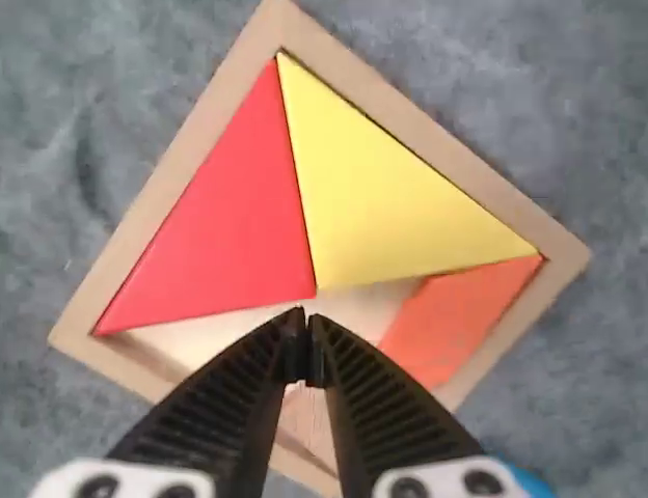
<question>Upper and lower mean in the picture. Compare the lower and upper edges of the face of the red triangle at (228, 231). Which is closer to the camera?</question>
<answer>Upper.</answer>
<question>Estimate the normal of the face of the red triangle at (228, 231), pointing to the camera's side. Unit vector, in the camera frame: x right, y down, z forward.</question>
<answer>x=0.00, y=0.25, z=-0.97</answer>
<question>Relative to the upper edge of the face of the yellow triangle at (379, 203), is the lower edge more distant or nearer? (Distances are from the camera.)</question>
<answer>More distant.</answer>
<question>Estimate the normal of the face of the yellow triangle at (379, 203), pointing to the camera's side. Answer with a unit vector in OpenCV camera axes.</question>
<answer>x=0.03, y=0.26, z=-0.97</answer>
